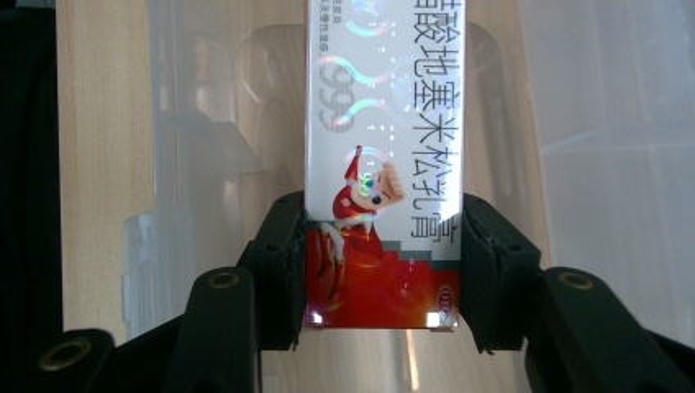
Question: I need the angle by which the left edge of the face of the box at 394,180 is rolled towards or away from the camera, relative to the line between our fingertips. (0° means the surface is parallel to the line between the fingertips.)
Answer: 0°

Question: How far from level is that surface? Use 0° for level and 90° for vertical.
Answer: 8°

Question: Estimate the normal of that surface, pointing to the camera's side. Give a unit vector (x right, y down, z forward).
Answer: [0.01, 0.02, -1.00]

